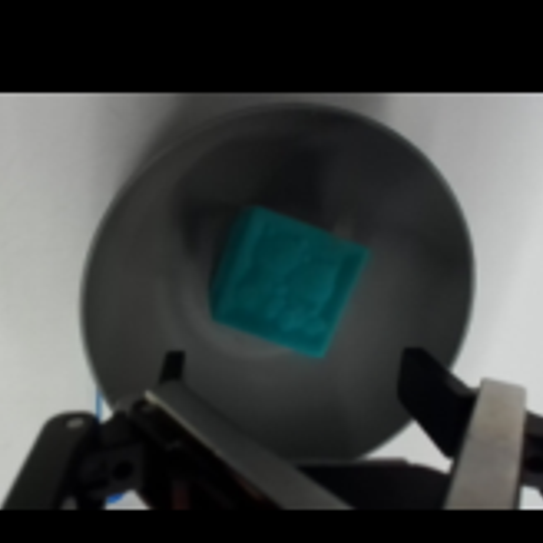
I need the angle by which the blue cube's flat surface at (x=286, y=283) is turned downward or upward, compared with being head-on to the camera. down by 12°
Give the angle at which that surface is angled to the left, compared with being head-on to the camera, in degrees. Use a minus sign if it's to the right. -12
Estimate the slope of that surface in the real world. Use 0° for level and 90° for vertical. 4°
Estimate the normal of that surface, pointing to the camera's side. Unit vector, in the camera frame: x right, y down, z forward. [0.17, 0.17, -0.97]
